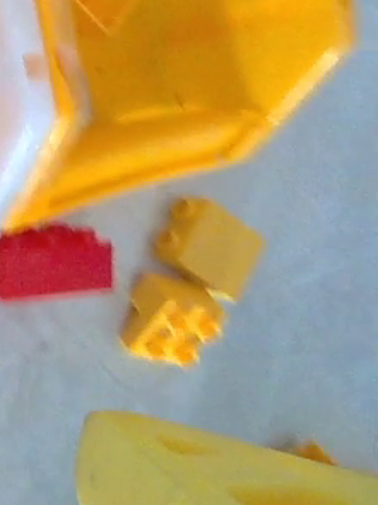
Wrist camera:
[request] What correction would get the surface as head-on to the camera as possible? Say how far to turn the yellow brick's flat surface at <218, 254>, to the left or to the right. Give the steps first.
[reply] Normal (right, down, forward): [0.69, 0.10, -0.72]
Result: Turn it to the left by 46 deg.
